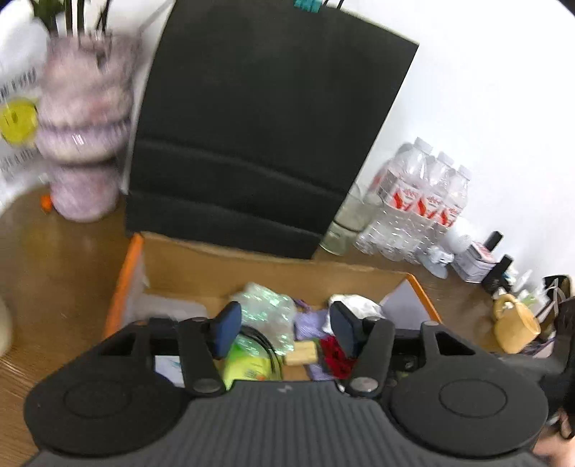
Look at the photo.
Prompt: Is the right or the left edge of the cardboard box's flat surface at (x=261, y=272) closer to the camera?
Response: Left.

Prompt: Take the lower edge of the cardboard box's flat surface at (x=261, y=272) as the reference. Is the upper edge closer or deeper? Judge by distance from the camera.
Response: Closer.

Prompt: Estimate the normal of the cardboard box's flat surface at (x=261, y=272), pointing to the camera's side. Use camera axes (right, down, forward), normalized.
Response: x=0.21, y=0.59, z=-0.78

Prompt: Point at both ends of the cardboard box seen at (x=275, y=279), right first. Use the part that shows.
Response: (x=442, y=292) and (x=109, y=255)

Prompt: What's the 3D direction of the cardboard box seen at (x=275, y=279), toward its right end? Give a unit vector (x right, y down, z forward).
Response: x=0.93, y=0.16, z=0.34

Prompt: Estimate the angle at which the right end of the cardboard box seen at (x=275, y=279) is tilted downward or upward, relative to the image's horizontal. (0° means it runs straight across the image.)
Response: 6 degrees down.

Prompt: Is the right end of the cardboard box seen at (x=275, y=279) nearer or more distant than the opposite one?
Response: More distant.

